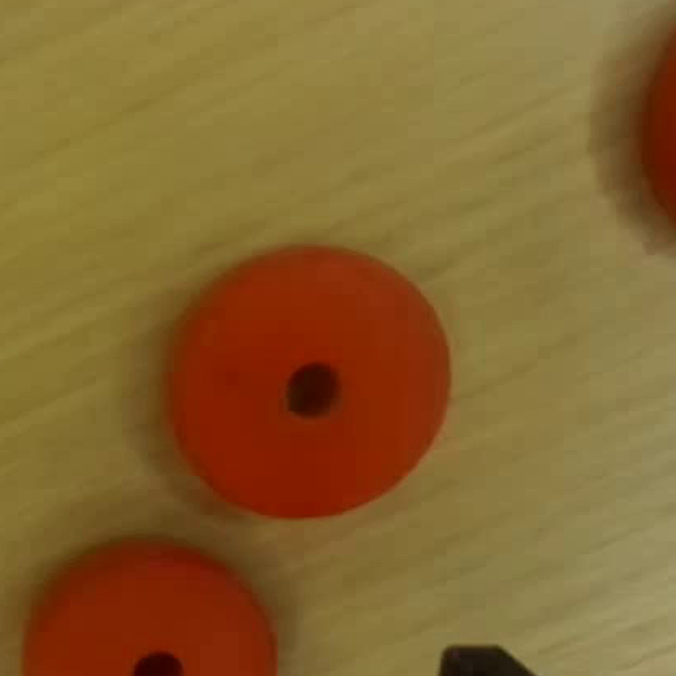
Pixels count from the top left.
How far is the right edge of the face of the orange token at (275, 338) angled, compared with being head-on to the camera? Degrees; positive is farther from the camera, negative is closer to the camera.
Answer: 13
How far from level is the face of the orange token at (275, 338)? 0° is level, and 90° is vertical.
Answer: 4°
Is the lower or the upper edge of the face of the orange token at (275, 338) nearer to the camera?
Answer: upper
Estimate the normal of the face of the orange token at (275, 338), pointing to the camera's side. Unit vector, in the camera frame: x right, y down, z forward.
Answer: x=0.27, y=0.15, z=-0.95
